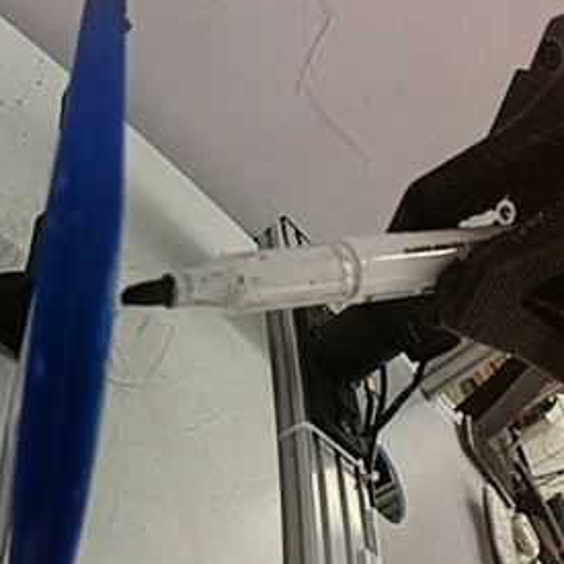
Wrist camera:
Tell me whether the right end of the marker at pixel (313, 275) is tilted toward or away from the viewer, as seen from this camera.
Away.
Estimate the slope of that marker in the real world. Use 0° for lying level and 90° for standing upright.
32 degrees.
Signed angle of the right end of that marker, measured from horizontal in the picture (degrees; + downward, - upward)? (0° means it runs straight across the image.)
-8
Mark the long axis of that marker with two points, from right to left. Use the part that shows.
(504, 248) and (121, 300)
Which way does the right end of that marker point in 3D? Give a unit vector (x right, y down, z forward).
x=0.83, y=-0.11, z=0.54
